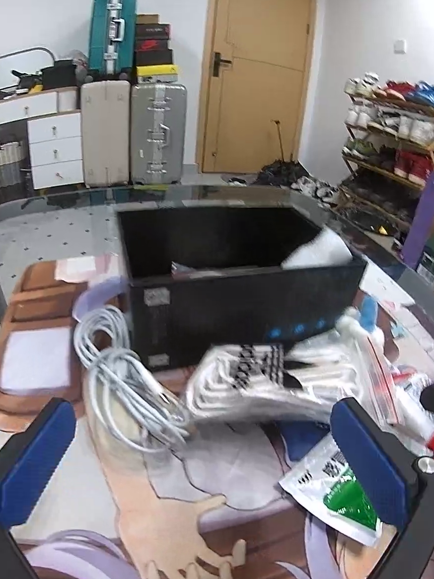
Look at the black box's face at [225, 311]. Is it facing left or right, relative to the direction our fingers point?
right
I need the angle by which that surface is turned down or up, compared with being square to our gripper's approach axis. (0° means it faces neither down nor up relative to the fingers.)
down by 24 degrees
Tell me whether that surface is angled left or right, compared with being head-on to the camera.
right
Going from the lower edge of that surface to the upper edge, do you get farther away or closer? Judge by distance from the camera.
closer
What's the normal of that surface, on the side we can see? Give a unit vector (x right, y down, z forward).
[0.34, 0.55, -0.76]
